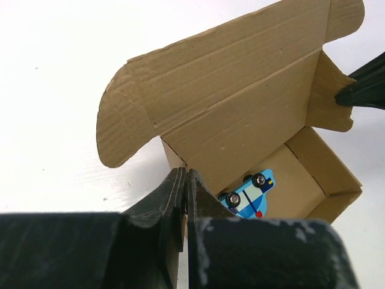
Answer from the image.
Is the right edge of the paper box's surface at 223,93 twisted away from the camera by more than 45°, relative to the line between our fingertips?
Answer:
no
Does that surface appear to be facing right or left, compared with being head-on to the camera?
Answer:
right
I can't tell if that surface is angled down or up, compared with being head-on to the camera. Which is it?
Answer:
down
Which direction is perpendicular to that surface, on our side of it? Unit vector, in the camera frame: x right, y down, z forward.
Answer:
x=0.58, y=0.49, z=-0.65
